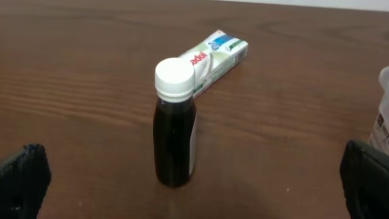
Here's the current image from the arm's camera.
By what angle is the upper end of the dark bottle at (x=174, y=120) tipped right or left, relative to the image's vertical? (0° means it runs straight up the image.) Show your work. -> Ends: upper (x=175, y=58); lower (x=173, y=187)
Result: Right by 1°
